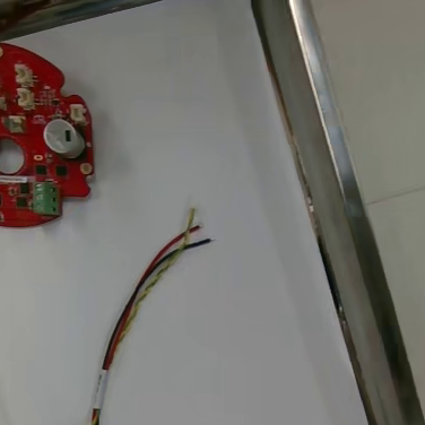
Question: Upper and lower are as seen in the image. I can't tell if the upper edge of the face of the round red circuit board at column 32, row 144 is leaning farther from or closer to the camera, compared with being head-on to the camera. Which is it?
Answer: farther

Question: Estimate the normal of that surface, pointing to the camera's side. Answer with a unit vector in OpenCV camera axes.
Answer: (0.00, -0.10, -0.99)

